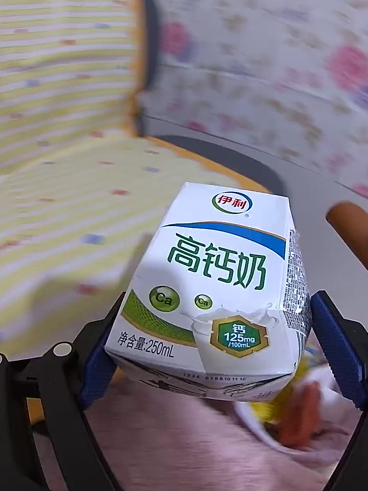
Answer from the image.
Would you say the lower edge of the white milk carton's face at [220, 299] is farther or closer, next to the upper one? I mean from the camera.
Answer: closer
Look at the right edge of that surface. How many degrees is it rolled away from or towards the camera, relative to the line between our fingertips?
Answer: 3 degrees away
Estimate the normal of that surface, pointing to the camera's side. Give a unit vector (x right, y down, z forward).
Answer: x=-0.03, y=-0.68, z=-0.73
